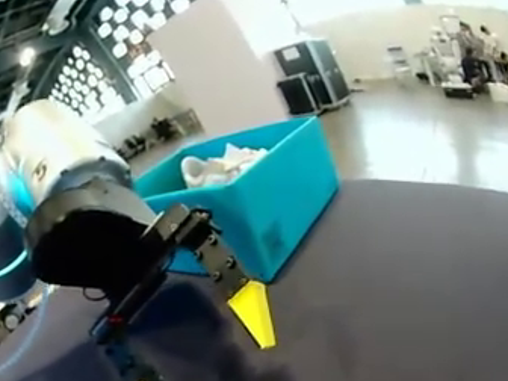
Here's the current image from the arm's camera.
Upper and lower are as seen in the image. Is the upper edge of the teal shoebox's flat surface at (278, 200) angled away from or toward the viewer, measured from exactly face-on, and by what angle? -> Away from the viewer by 6°.
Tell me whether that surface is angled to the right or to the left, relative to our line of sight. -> To the right.
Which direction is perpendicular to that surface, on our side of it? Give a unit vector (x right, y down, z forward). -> (0.80, -0.09, -0.60)
